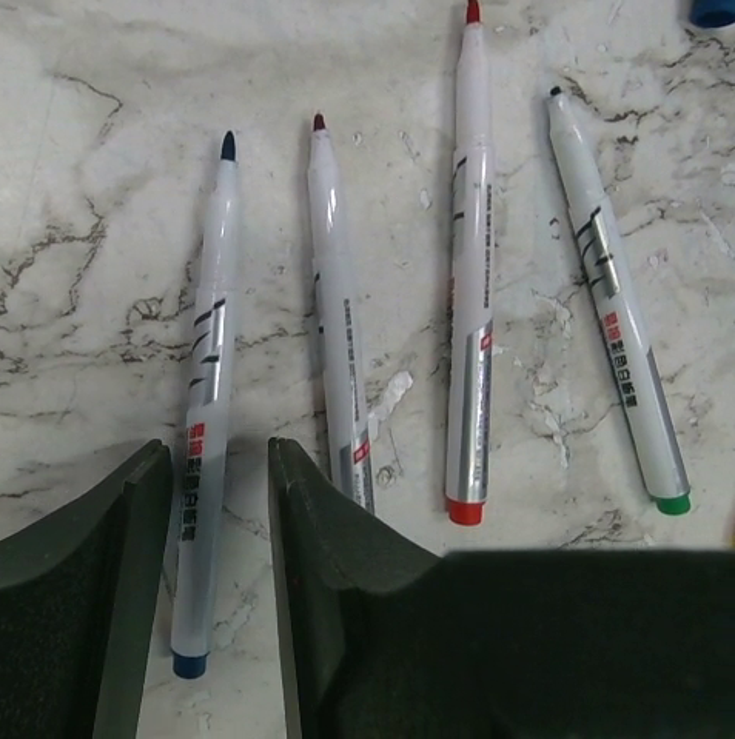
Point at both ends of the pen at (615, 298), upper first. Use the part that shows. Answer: (554, 88) and (675, 514)
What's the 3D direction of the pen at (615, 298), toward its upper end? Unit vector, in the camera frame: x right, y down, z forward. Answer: [-0.35, -0.89, -0.28]
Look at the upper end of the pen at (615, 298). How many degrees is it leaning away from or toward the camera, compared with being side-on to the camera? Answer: 19° toward the camera
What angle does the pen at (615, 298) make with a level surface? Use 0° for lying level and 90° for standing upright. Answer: 1°
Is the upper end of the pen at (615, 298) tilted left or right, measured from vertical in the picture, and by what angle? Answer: 16° left
